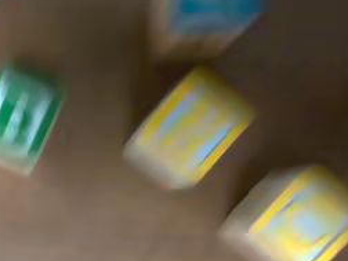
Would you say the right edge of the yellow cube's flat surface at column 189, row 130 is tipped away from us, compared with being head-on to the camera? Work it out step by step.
Normal (right, down, forward): x=0.26, y=-0.15, z=-0.95
Result: Yes
